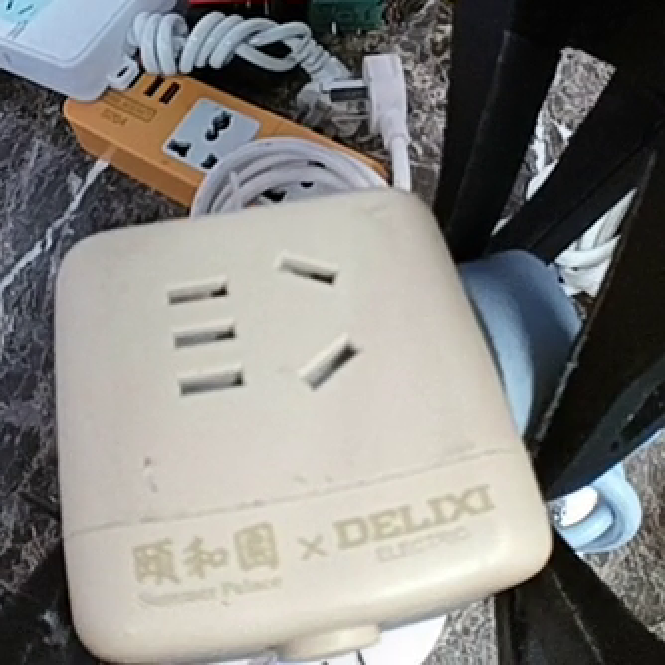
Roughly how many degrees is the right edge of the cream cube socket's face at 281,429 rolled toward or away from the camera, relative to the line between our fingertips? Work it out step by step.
Normal (right, down, forward): [0.04, -0.52, -0.86]
Line between the fingertips: [1.00, -0.02, 0.03]
Result: 2 deg away

